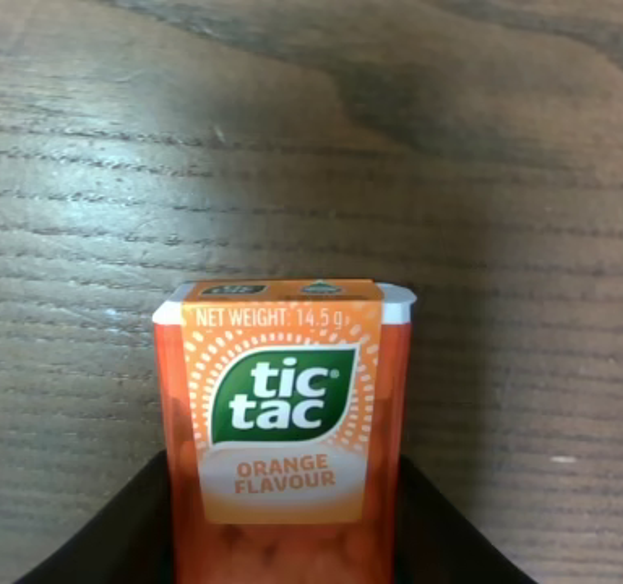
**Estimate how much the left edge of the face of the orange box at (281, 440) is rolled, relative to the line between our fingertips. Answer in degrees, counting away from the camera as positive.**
-3

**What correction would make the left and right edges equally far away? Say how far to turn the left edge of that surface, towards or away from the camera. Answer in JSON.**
{"turn": "none", "degrees": 0}

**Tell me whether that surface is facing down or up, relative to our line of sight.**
down

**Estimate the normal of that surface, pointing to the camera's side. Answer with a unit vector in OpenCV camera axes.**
(0.05, 0.17, -0.98)

